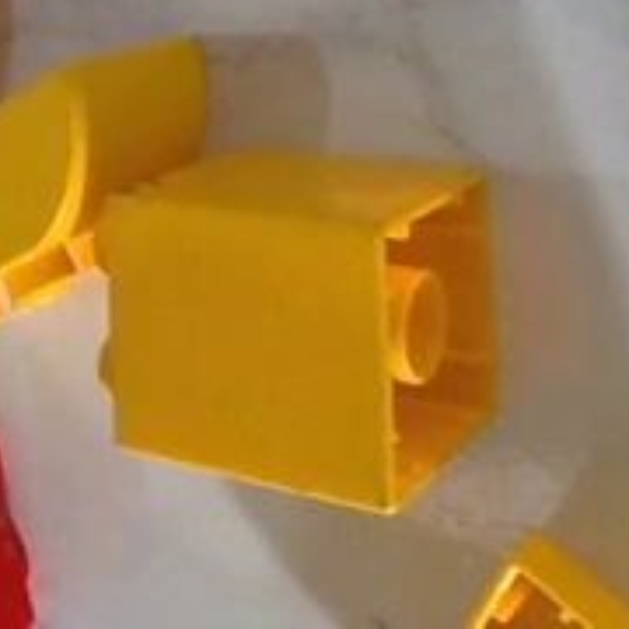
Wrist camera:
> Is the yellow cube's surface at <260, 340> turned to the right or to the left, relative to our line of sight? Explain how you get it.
Normal (right, down, forward): x=-0.48, y=0.27, z=-0.83
Result: left
